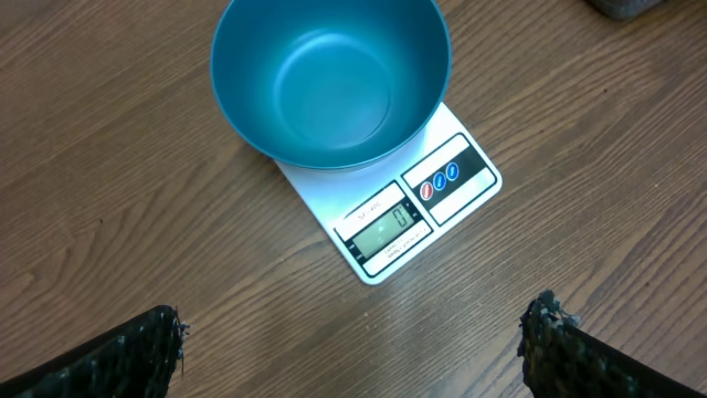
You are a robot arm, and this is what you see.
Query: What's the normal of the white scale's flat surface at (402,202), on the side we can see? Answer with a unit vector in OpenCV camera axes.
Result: x=0.03, y=-0.12, z=-0.99
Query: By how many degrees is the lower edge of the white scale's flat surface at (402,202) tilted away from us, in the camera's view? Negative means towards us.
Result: -6
